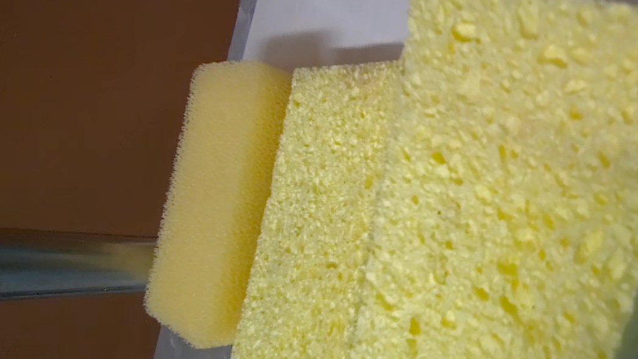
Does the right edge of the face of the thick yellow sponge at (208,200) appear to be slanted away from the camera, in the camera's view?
No.
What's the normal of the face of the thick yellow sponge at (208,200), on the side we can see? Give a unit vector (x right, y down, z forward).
(-0.85, -0.15, -0.50)
